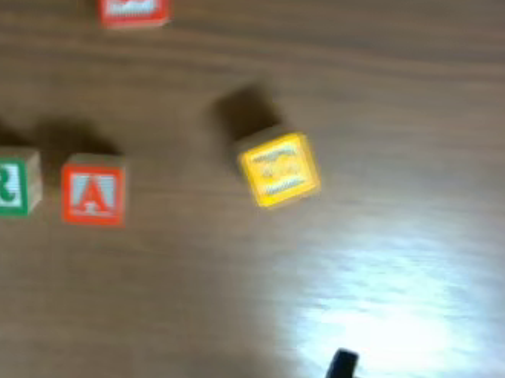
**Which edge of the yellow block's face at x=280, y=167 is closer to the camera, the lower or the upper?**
the upper edge

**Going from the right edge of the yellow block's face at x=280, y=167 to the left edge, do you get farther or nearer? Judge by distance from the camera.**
nearer

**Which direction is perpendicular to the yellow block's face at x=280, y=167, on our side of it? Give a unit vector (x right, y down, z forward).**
x=0.15, y=0.26, z=-0.95

